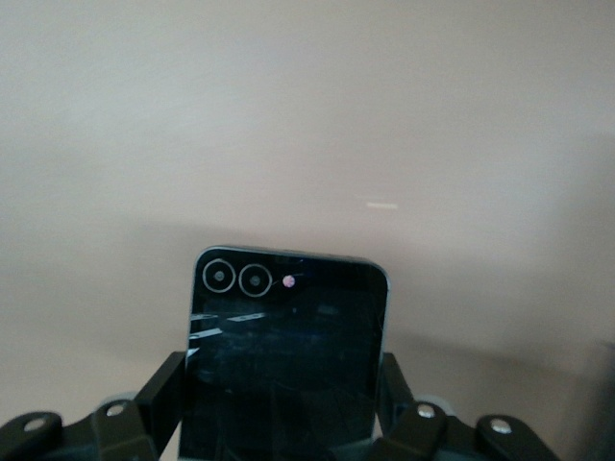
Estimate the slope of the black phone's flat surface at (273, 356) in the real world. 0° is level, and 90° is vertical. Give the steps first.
Normal (right, down, forward): x=0.00, y=0.03, z=-1.00
Up: x=0.04, y=0.11, z=-0.99
Result: 6°

